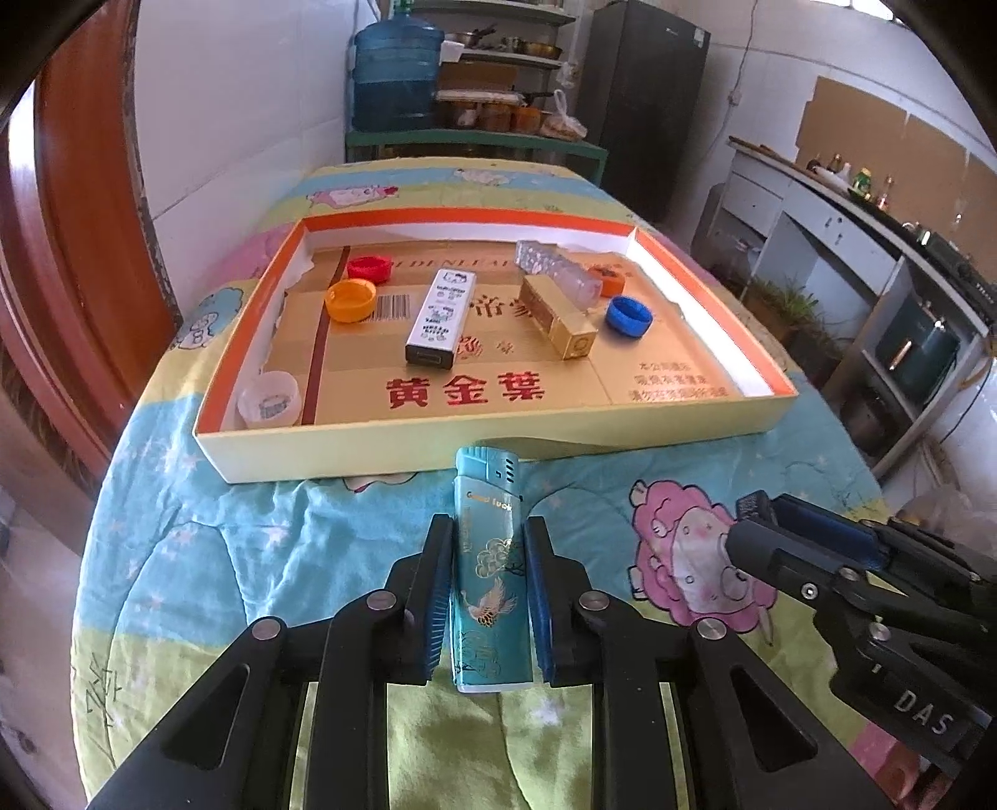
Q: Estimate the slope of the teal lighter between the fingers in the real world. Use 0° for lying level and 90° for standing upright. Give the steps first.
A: Ends: upper (485, 446); lower (489, 692)
Axis, lower to upper (right, down, forward): (-0.03, -0.79, 0.62)
Up: (0.12, -0.68, -0.72)
Result: 5 degrees
